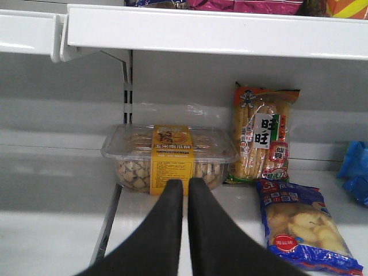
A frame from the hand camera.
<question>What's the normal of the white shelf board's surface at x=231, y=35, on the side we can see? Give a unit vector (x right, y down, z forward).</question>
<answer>x=0.03, y=0.26, z=-0.97</answer>
